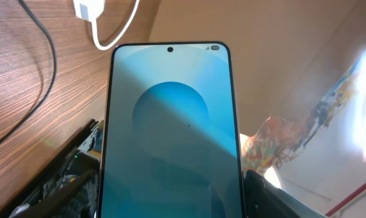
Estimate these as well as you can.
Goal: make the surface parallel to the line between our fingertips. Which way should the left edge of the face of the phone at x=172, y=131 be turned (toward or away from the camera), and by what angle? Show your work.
Normal (right, down, forward): (0.03, -0.25, -0.97)
Line between the fingertips: (1.00, 0.01, 0.05)
Result: turn it toward the camera by 1 degree
